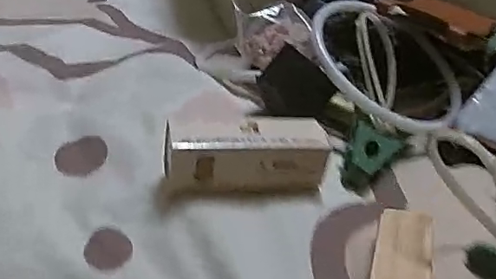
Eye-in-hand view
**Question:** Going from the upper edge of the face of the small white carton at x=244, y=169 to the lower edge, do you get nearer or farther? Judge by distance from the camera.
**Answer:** Farther

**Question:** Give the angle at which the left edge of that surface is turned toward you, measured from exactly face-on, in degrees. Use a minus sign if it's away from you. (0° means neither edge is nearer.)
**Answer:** 14

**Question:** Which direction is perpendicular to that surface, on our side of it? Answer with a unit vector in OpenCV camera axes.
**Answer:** [0.21, 0.48, -0.85]

